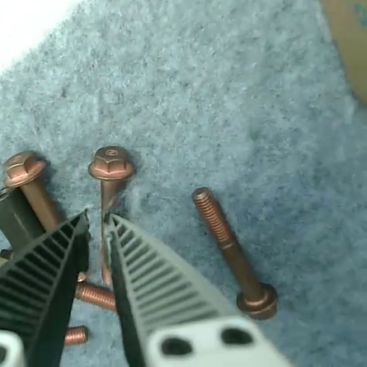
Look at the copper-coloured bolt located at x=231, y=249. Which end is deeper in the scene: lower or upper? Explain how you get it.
Ends: upper x=198, y=188; lower x=267, y=318
Axis, lower to upper (right, down, forward): (-0.44, -0.83, -0.34)
Result: lower

